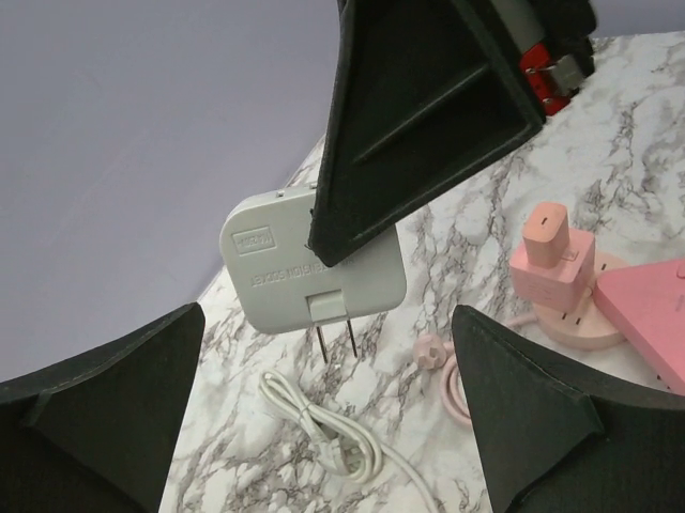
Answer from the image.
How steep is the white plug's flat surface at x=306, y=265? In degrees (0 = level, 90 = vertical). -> 65 degrees
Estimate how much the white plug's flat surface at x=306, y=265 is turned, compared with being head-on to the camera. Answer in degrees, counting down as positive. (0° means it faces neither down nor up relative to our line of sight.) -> 24
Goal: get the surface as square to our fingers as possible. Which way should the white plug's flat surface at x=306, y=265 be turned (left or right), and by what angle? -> turn it left by 3 degrees
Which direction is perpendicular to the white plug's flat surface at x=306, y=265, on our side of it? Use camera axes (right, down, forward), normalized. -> [0.03, 0.39, -0.92]
